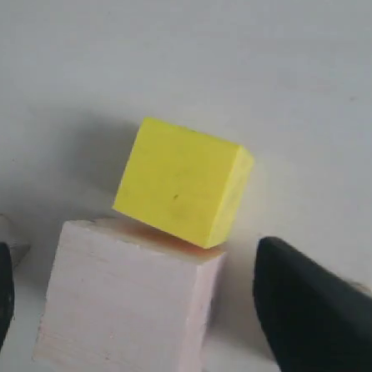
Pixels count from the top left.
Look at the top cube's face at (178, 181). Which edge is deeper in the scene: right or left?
left
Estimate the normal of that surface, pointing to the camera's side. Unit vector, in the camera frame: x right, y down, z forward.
[-0.28, -0.07, -0.96]
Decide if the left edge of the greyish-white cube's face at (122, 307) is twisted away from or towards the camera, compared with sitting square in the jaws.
away
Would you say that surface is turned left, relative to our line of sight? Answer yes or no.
yes
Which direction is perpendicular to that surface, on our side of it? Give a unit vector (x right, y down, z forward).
[-0.26, -0.04, -0.97]
